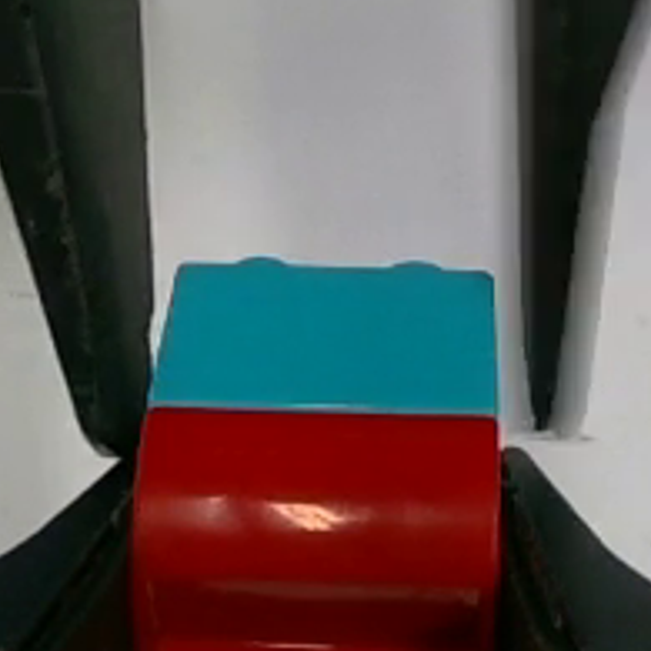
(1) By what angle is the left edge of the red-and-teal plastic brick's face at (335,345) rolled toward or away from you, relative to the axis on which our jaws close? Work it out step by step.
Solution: Normal (right, down, forward): [-0.02, -0.63, -0.78]
Line between the fingertips: [1.00, 0.01, -0.05]
Result: 0°
